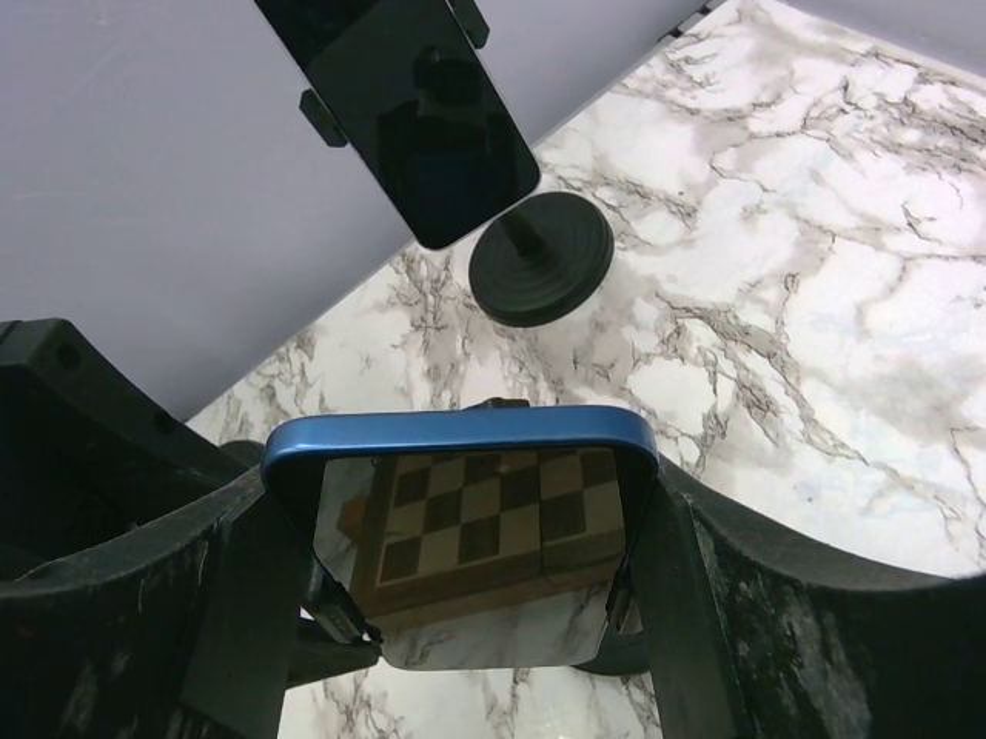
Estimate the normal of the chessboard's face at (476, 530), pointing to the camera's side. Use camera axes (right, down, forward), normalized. (0.01, 0.74, -0.67)
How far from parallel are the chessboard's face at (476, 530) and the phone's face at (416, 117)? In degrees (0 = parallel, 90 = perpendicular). 22 deg.
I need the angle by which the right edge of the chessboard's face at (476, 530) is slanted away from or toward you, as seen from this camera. 0 deg.
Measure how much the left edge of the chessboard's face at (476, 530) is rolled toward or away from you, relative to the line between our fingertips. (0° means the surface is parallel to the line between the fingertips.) 0 deg.
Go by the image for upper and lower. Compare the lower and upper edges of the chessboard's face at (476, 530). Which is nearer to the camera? The upper edge.
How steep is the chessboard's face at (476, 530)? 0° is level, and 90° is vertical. 80 deg.
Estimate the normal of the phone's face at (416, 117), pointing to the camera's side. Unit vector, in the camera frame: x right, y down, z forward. (0.10, 0.45, -0.89)
